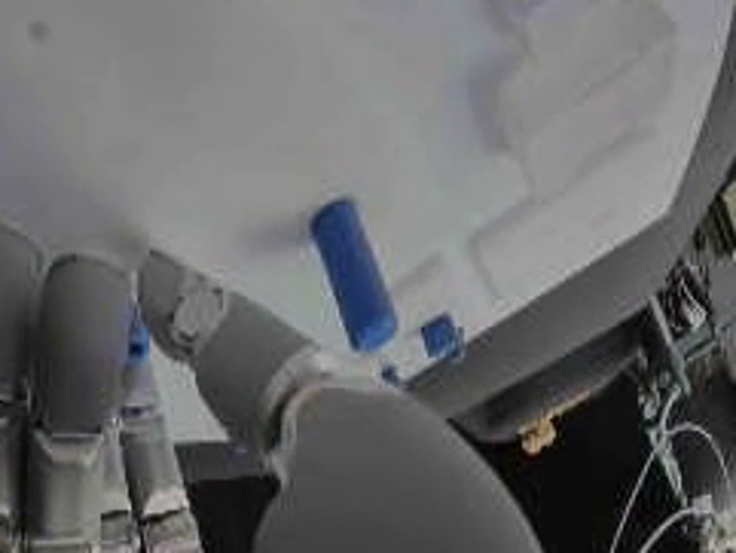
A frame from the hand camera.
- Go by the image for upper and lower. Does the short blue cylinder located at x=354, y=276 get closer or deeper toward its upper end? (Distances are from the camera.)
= deeper
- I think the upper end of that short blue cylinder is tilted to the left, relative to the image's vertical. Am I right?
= yes
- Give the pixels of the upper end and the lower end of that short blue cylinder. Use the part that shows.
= x=328, y=205 and x=379, y=347
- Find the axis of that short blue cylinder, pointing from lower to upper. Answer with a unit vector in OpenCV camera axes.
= [-0.36, -0.79, 0.49]
